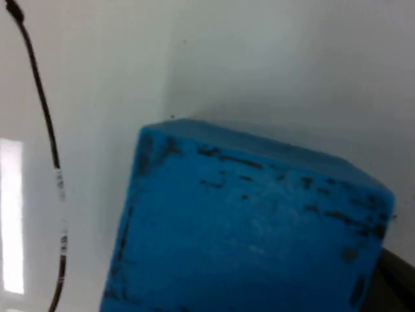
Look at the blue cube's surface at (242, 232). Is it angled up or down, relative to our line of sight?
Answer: down
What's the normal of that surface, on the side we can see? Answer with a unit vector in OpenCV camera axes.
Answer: x=-0.13, y=0.08, z=-0.99
